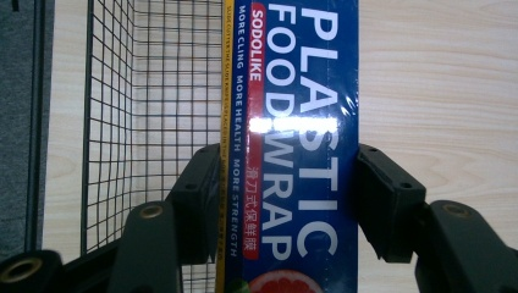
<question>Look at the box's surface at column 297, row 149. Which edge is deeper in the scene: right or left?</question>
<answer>the right edge</answer>
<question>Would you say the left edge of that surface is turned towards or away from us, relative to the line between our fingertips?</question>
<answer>towards us</answer>
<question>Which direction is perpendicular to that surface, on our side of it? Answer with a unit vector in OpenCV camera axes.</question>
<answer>x=0.17, y=-0.11, z=-0.98</answer>
